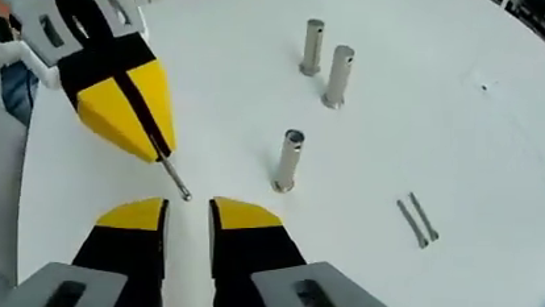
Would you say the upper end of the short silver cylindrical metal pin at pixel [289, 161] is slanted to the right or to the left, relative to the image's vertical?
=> right
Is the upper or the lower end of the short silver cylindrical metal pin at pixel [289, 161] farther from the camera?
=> lower
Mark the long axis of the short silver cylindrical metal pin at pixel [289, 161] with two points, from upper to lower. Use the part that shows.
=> [295, 129] and [281, 192]
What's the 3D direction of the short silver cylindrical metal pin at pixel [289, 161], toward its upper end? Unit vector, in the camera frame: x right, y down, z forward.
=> (0.07, -0.60, -0.80)
